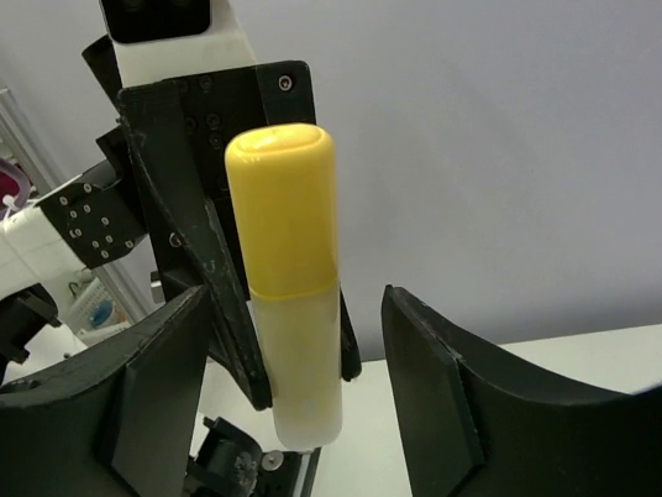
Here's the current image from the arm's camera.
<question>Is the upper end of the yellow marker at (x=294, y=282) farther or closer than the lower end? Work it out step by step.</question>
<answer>Ends: upper (x=272, y=126); lower (x=316, y=448)
Axis, lower to upper (right, down, forward): x=-0.07, y=-0.82, z=-0.57
Result: closer</answer>
